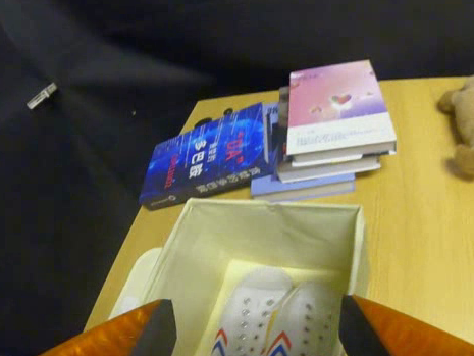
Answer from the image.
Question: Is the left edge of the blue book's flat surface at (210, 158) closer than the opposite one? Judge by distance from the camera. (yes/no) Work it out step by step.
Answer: Normal (right, down, forward): (-0.50, -0.56, -0.66)
Result: No

